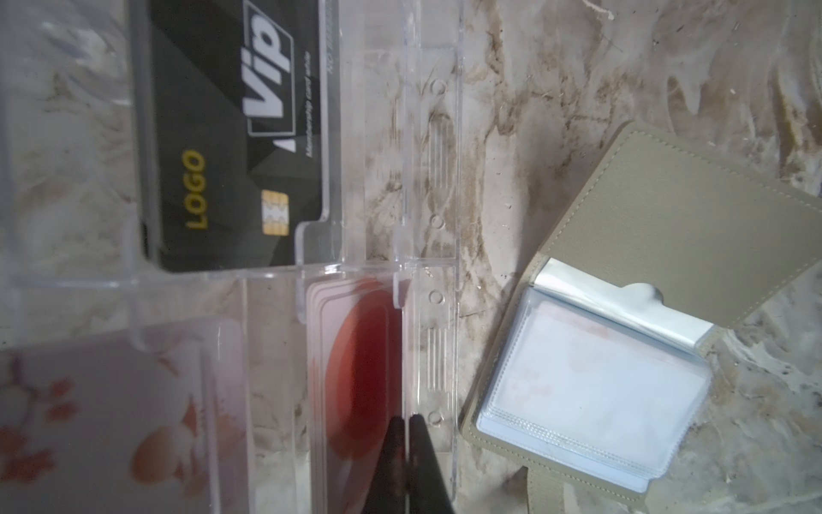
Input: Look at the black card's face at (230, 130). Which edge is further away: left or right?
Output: the right edge
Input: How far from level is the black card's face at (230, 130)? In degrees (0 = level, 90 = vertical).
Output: 58 deg
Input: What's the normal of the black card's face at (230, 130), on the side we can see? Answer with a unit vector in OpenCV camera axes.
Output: x=0.84, y=-0.01, z=-0.54
